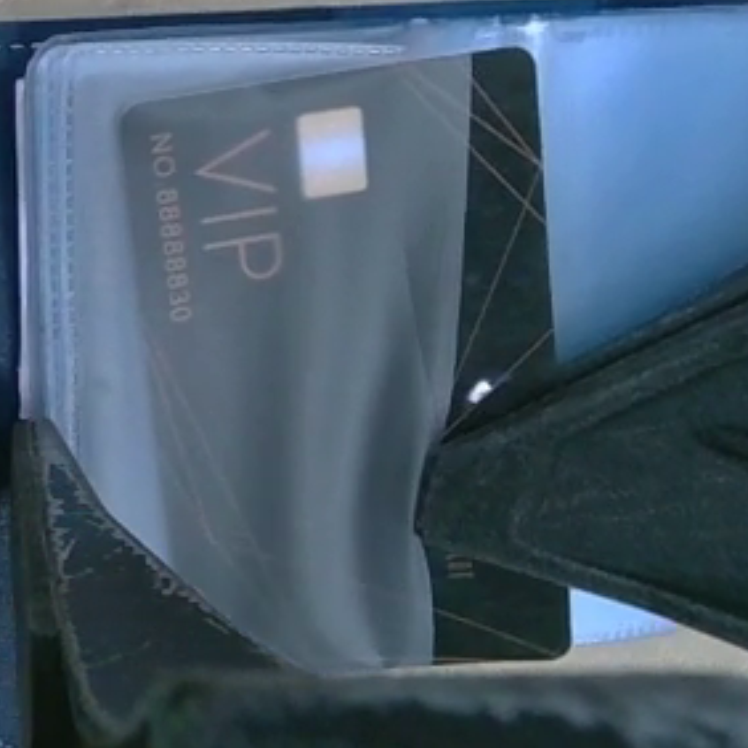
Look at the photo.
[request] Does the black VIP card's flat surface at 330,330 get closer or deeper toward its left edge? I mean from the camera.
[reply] Closer
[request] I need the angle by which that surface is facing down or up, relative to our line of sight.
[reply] Down by 11 deg
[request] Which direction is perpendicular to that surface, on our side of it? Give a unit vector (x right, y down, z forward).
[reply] (0.51, 0.20, -0.84)
